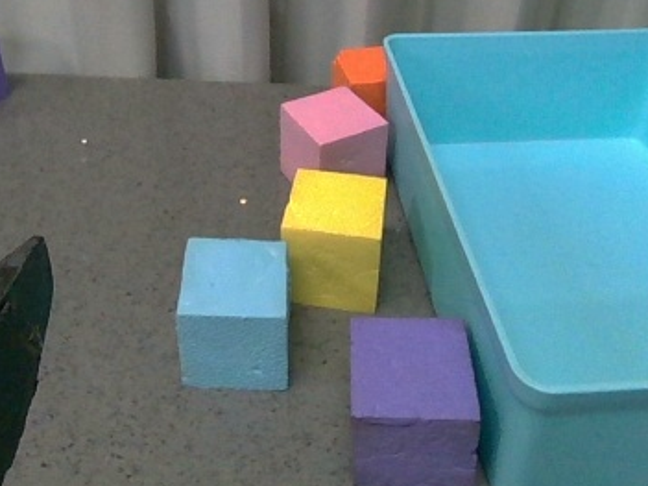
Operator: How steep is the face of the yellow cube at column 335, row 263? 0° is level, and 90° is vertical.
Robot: 89 deg
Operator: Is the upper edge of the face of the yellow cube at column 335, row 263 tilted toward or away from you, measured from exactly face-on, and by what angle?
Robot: 43 deg toward
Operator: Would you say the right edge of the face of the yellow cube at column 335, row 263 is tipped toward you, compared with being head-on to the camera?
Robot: yes
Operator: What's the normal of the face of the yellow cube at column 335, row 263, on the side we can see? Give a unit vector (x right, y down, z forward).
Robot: (-0.14, 0.66, -0.74)
